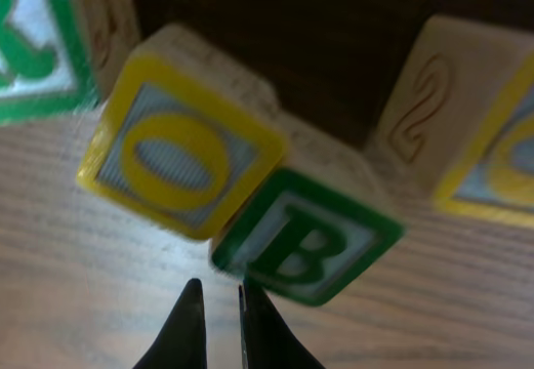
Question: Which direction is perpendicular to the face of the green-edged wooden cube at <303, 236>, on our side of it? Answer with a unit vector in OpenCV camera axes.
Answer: (0.05, 0.55, -0.83)

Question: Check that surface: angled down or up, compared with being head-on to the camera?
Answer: Down

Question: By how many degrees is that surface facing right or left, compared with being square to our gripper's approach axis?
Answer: 4 deg left

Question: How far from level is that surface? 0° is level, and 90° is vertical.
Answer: 1 deg

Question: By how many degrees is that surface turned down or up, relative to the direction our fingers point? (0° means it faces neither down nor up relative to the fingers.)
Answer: 9 deg down

